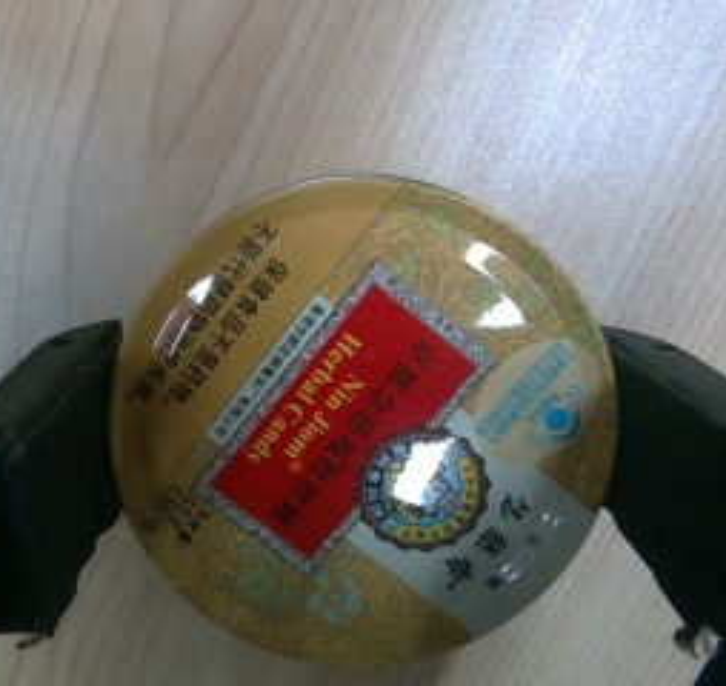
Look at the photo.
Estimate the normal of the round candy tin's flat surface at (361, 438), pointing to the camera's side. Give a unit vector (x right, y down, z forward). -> [0.08, 0.16, -0.98]
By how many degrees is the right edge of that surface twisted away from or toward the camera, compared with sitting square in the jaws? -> Toward the camera by 2°
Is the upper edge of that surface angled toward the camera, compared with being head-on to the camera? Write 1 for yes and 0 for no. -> 1
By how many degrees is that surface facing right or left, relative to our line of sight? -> Right by 4°
